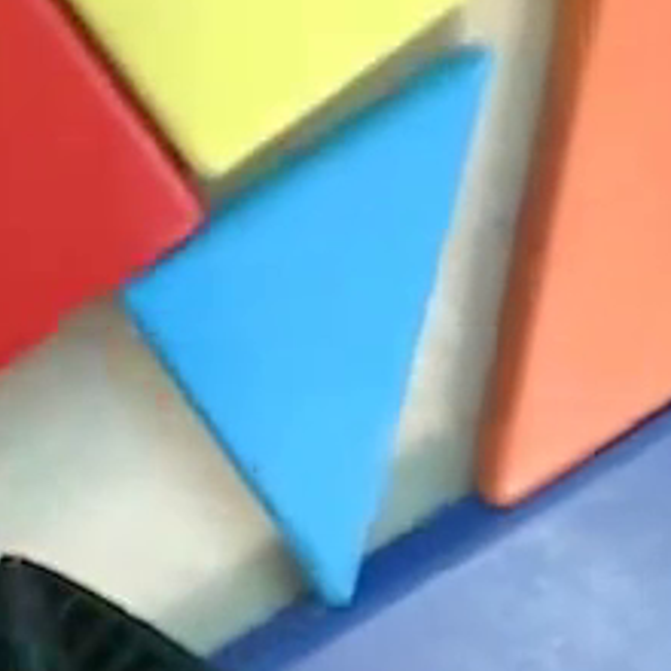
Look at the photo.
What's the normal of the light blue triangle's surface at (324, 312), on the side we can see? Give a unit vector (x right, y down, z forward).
[0.11, 0.30, -0.95]
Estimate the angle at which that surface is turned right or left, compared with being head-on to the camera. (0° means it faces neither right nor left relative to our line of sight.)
right by 6°
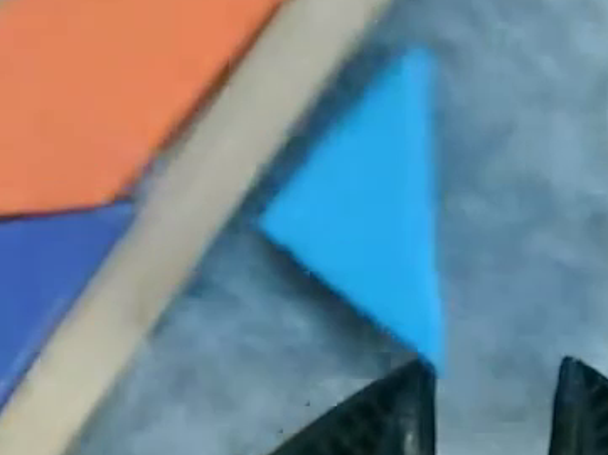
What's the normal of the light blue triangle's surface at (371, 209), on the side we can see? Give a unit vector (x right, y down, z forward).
[-0.18, 0.13, -0.97]
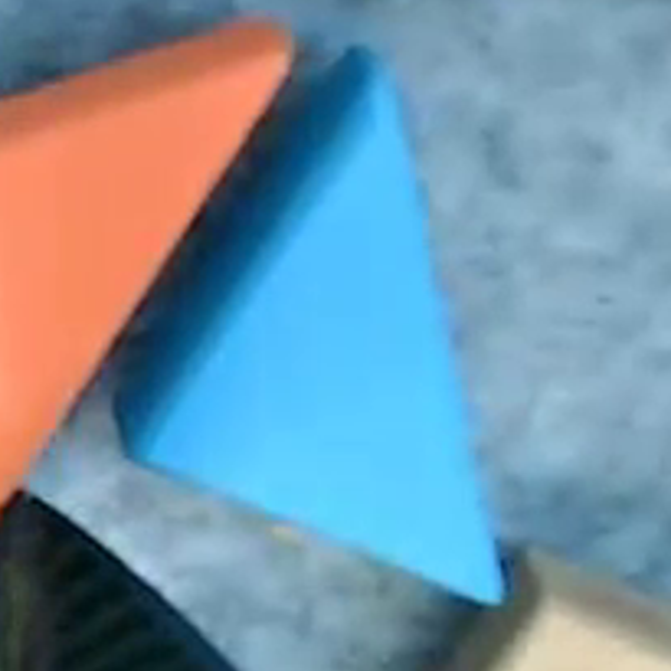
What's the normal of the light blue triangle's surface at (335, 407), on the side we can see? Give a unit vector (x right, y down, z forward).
[0.25, 0.49, -0.83]
